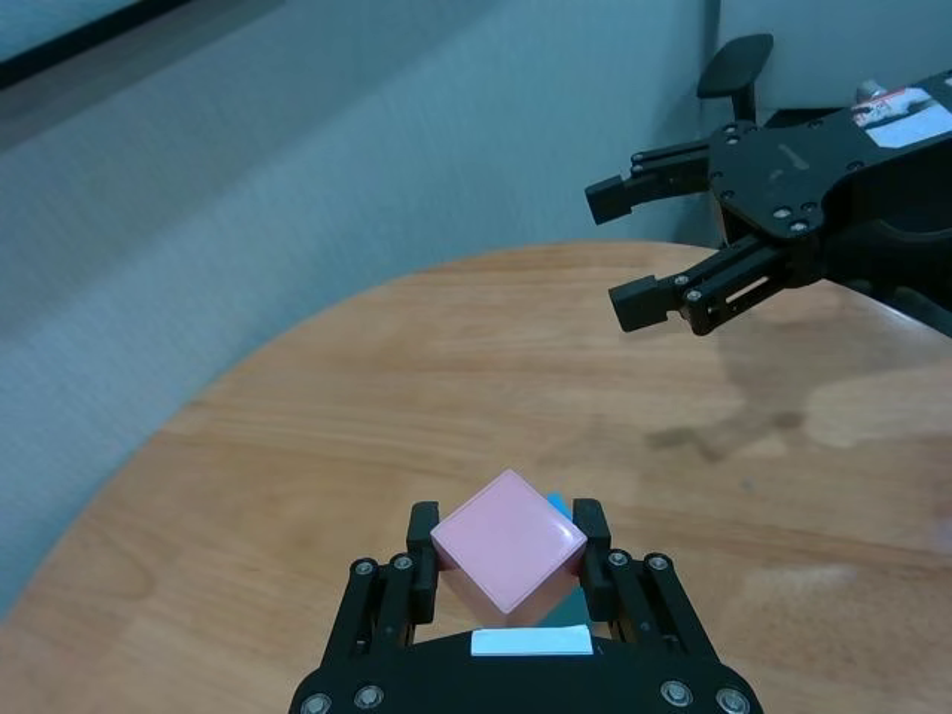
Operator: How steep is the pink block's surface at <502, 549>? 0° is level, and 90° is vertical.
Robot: 15 degrees
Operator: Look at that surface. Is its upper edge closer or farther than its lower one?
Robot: farther
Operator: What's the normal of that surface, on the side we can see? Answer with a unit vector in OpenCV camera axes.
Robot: (-0.02, -0.68, -0.73)
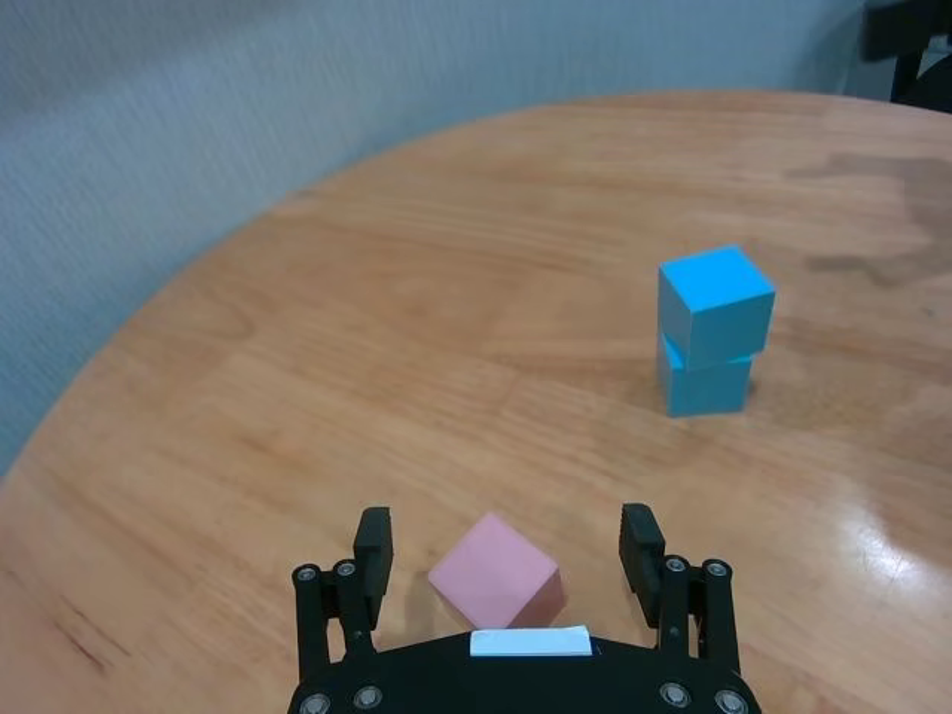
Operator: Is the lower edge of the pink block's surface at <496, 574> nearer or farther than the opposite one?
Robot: nearer
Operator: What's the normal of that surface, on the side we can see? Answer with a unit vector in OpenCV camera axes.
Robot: (-0.19, -0.70, -0.69)
